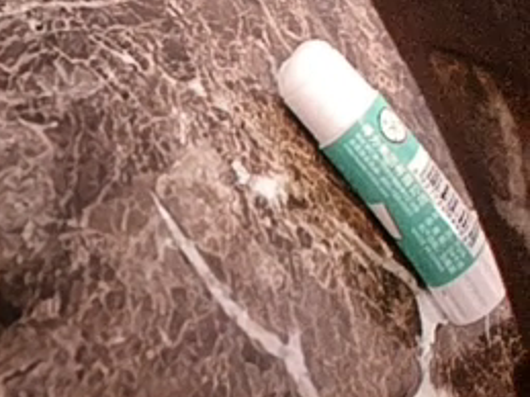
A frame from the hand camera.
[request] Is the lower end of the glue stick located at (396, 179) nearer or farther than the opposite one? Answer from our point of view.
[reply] farther
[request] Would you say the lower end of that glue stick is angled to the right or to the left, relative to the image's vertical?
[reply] right
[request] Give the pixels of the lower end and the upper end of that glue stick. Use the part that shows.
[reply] (488, 314) and (292, 55)
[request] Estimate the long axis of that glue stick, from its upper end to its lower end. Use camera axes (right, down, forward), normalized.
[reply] (0.66, 0.74, 0.12)
